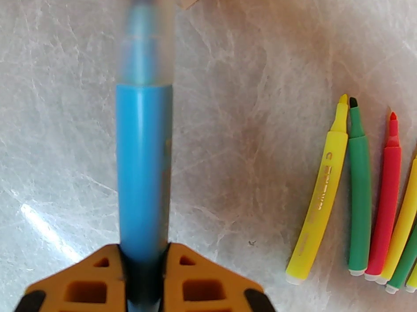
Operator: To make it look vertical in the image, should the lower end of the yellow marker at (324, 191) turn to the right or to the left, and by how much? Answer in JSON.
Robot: {"turn": "right", "degrees": 15}
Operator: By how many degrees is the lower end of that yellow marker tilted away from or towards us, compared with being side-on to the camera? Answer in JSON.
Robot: {"direction": "towards", "degrees": 4}
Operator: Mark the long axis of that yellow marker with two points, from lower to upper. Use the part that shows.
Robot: (291, 283) and (343, 94)
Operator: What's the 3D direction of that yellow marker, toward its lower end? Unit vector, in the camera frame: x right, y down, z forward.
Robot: [-0.29, 0.95, -0.08]
